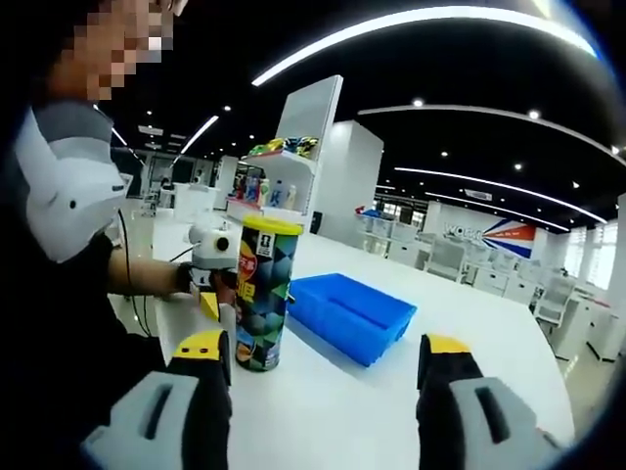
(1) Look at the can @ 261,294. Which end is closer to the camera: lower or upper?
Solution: upper
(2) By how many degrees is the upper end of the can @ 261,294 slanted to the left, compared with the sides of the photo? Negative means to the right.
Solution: -7
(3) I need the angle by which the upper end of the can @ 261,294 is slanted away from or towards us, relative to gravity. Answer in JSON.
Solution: {"direction": "towards", "degrees": 2}
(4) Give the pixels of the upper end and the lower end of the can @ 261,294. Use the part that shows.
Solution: 273,219 and 254,370
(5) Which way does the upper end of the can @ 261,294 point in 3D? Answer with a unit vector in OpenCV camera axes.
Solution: (0.21, -0.96, -0.16)
